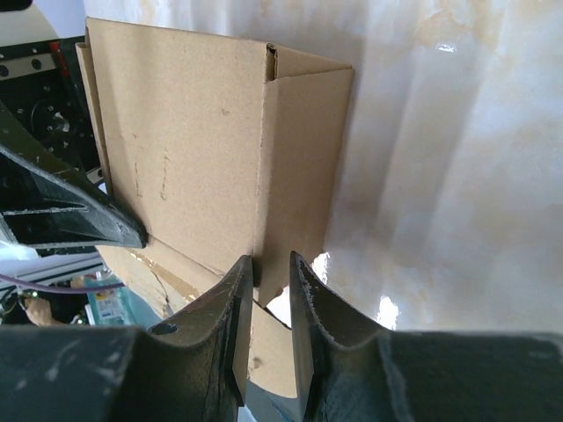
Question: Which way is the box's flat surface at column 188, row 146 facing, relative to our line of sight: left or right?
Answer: left

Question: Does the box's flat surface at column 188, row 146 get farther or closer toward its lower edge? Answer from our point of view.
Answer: farther

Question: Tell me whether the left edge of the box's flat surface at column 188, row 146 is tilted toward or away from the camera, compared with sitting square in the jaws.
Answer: away from the camera

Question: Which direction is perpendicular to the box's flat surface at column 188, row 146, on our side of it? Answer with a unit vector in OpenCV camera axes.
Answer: (-0.62, 0.32, -0.72)

